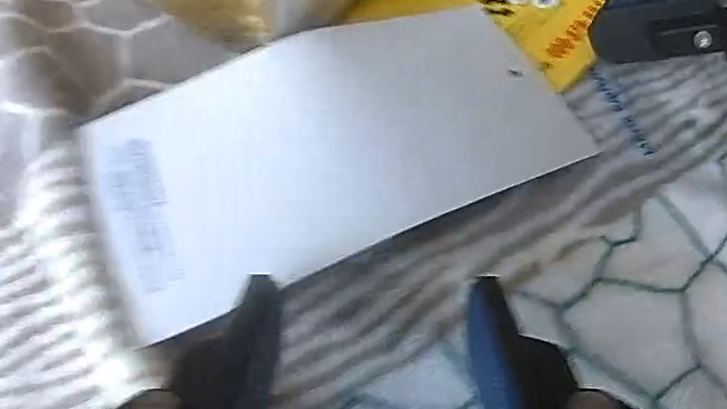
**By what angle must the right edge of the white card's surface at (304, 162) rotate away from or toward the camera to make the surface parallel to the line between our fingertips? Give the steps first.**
Normal (right, down, forward): (0.09, -0.41, -0.91)
Line between the fingertips: (1.00, 0.01, 0.00)
Result: turn it toward the camera by 5°

